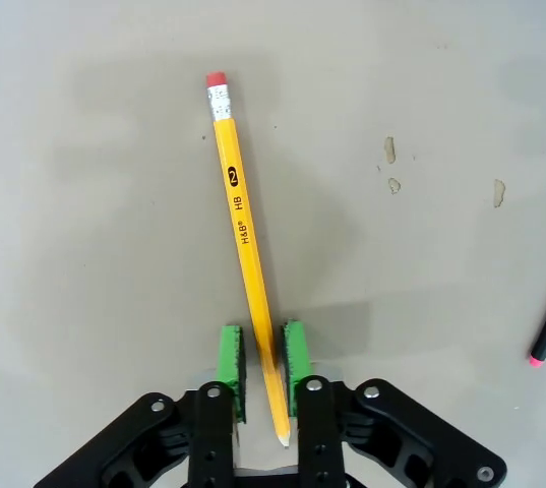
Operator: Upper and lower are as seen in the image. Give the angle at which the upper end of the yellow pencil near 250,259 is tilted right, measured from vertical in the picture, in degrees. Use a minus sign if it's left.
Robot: -11
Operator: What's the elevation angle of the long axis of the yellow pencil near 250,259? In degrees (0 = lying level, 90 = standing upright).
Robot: 1 degree
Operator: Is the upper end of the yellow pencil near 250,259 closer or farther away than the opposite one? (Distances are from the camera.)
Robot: closer
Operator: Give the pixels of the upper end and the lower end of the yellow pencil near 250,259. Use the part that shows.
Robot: 214,73 and 285,446
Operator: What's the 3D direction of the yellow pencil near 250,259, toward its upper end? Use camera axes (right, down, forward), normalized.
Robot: x=-0.15, y=-0.94, z=-0.32
